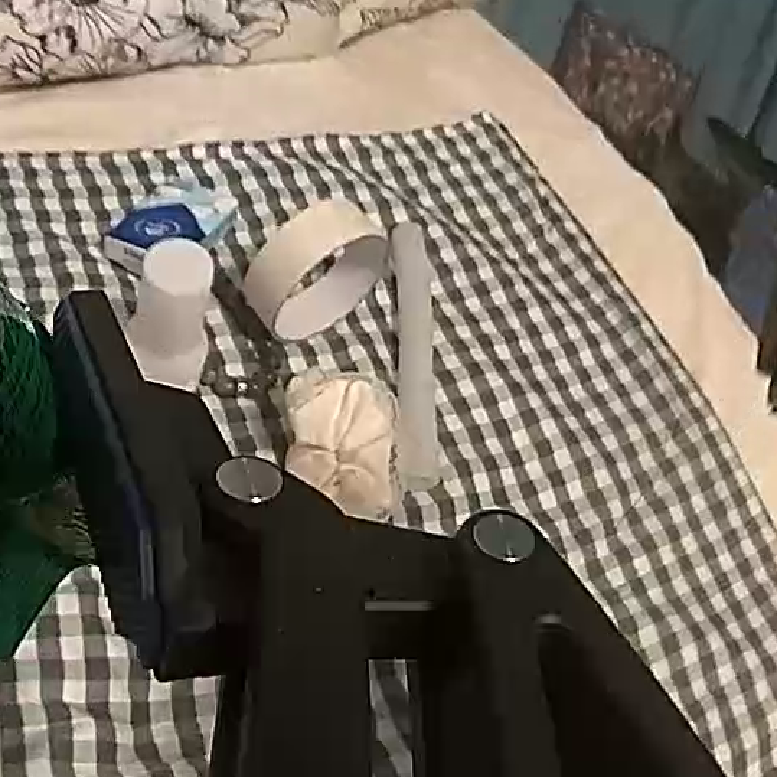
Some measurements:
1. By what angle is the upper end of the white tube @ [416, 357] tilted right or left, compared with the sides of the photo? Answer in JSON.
{"direction": "left", "degrees": 2}
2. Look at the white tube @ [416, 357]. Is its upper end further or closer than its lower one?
Further
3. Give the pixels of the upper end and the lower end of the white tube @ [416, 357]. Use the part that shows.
[408, 222] and [416, 492]
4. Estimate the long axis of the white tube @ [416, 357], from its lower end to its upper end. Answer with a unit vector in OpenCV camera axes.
x=-0.02, y=-0.78, z=0.63
